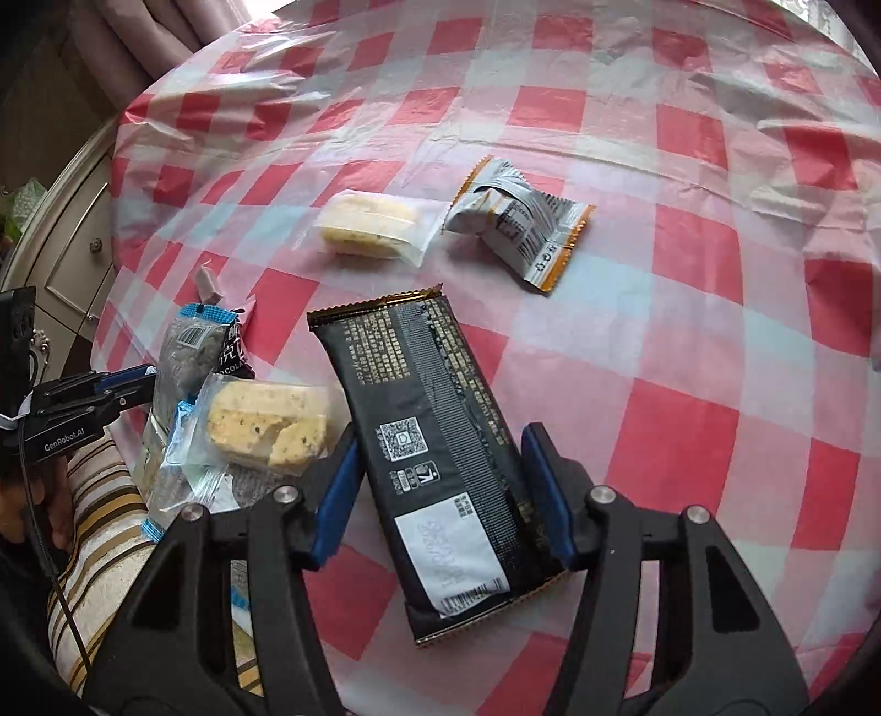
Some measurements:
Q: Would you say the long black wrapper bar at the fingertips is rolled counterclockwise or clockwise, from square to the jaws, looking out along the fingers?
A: Counterclockwise.
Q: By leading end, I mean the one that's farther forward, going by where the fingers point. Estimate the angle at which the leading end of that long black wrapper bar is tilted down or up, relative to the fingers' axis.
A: Up by 46 deg.
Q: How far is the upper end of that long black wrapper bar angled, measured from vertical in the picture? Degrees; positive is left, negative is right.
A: 17
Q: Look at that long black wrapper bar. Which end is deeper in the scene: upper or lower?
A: Upper.
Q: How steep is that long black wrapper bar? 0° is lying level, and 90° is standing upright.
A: 0 deg.
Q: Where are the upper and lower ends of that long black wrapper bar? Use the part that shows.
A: (387, 289) and (493, 626)
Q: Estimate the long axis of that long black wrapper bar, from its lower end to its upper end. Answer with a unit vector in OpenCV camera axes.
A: [-0.29, -0.85, 0.43]
